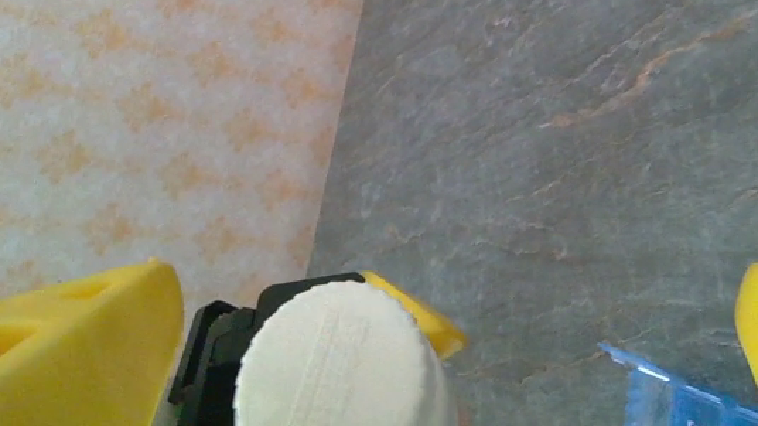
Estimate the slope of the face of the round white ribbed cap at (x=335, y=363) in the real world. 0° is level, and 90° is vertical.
49 degrees.
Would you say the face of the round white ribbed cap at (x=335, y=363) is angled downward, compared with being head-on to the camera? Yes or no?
No.
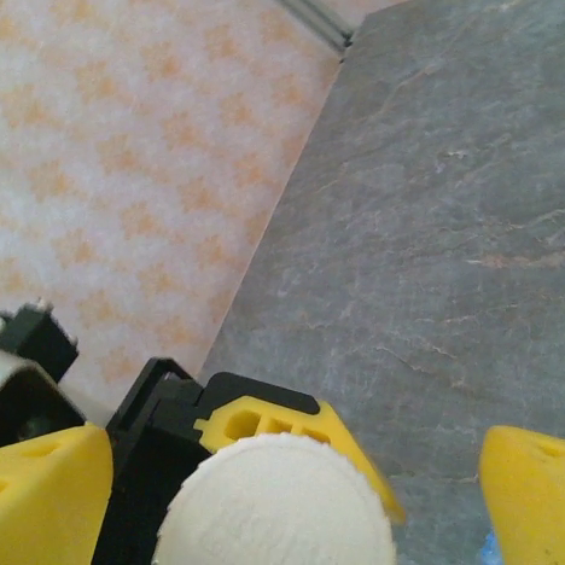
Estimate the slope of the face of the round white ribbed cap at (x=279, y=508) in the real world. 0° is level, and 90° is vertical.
47 degrees.
